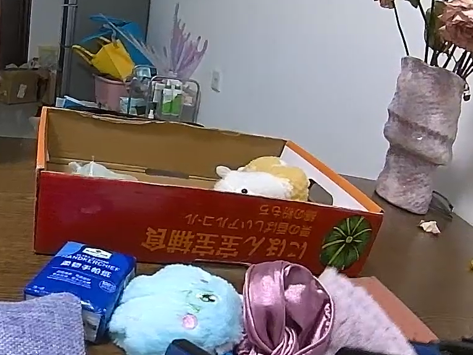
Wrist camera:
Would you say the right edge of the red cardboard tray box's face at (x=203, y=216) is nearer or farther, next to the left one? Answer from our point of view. farther
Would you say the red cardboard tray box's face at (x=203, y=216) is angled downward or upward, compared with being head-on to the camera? down
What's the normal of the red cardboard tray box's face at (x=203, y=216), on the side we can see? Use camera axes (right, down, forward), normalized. (0.34, 0.40, -0.85)
